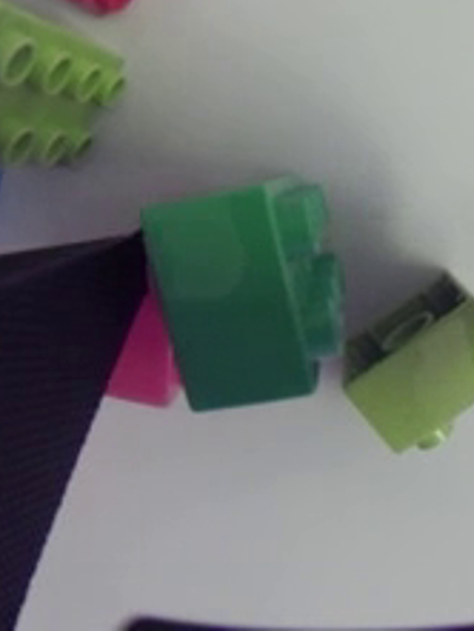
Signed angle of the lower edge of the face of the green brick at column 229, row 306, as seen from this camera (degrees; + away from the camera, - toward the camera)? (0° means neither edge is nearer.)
16
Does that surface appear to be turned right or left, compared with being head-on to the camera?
Left.
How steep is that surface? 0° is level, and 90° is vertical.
3 degrees.
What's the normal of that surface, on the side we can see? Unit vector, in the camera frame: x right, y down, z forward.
x=-0.14, y=0.28, z=-0.95
